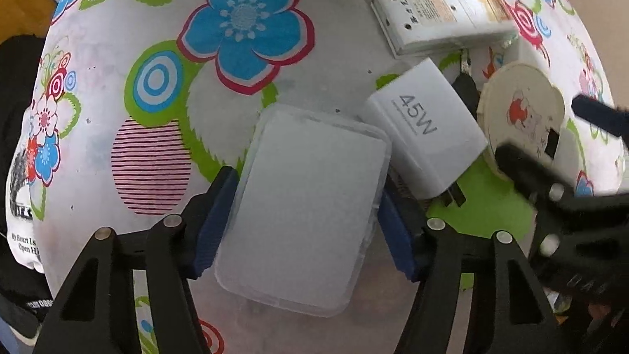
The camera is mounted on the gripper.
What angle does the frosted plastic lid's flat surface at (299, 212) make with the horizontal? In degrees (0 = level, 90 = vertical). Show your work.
Normal (right, down, forward): x=0.04, y=-0.06, z=-1.00
Up: x=0.07, y=-0.03, z=-1.00
Result: 2 deg.
